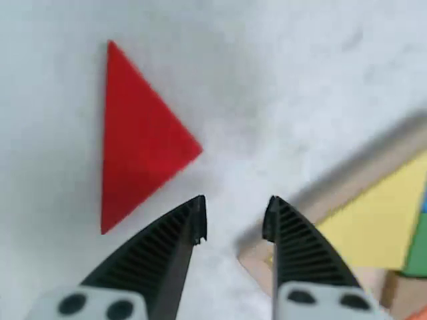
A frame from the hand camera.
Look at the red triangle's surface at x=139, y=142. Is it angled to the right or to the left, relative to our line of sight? left
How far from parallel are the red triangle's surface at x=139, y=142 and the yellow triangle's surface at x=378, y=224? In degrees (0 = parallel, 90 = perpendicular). 2°
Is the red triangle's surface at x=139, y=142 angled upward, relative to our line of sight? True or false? false
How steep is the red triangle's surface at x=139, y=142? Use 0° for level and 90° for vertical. 2°
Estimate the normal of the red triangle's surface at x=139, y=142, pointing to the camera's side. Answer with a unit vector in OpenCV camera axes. [-0.08, 0.21, -0.97]
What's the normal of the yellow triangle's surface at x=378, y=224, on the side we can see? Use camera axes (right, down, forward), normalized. [-0.05, 0.20, -0.98]
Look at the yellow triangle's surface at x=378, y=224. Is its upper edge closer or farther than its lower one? closer
